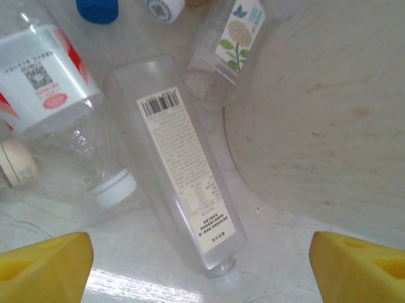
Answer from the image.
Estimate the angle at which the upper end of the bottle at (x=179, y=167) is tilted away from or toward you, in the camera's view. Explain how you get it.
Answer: Ends: upper (x=138, y=60); lower (x=221, y=276)
Axis, lower to upper (right, down, forward): [-0.34, -0.93, -0.16]
Result: 13 deg toward me.
